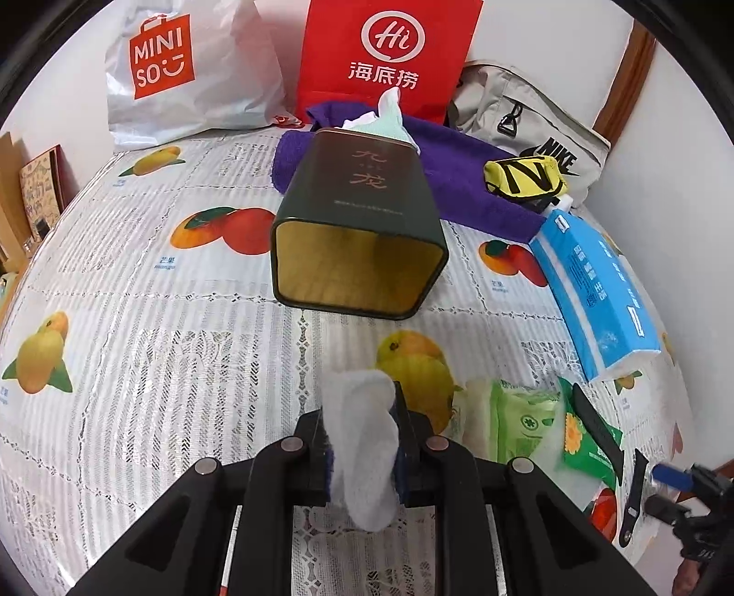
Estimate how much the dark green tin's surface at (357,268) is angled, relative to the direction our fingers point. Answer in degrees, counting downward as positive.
42
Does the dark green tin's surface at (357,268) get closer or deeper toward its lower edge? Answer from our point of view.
Deeper.
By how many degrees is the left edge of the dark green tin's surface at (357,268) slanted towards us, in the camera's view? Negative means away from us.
-2
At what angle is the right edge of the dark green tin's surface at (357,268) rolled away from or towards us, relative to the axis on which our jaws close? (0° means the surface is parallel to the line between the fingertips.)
Towards by 1°.
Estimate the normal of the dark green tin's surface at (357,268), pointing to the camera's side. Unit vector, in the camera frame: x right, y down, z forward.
x=-0.01, y=0.80, z=-0.60
